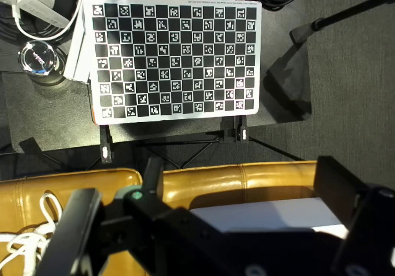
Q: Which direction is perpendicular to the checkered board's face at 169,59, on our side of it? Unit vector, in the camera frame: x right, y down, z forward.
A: [0.31, 0.20, -0.93]
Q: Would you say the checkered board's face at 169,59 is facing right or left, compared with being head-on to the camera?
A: right
